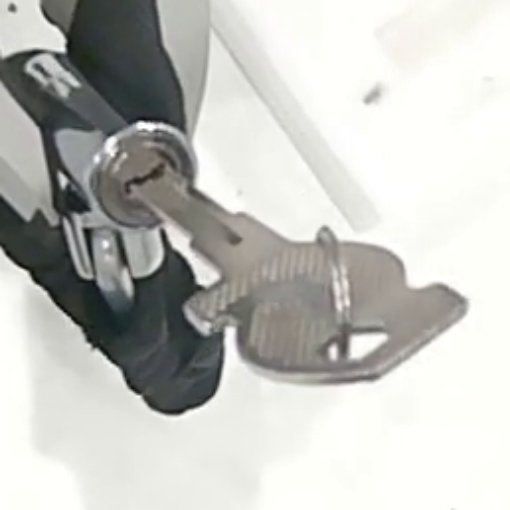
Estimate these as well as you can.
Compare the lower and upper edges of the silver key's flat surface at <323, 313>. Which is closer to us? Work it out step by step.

Normal (right, down, forward): x=-0.19, y=-0.33, z=-0.92
Result: The lower edge

